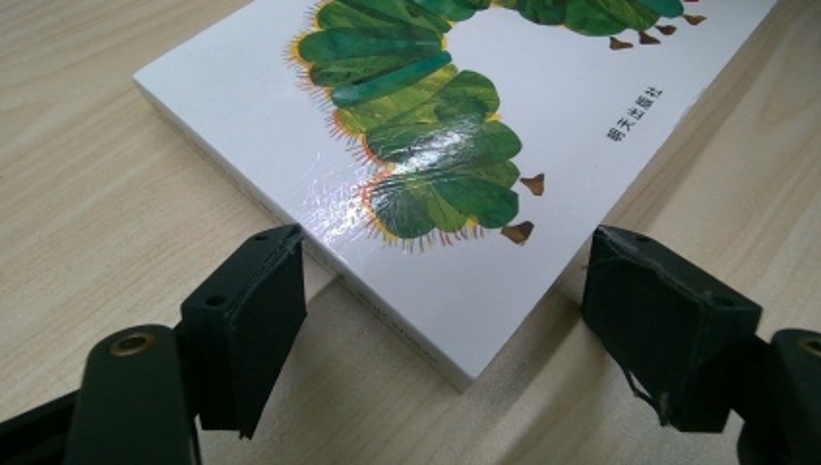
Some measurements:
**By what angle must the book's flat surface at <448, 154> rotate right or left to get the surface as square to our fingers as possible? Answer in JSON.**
{"turn": "left", "degrees": 1}

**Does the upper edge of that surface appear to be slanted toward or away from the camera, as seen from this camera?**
Away

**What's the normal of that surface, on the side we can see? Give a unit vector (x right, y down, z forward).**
x=0.01, y=-0.46, z=-0.89

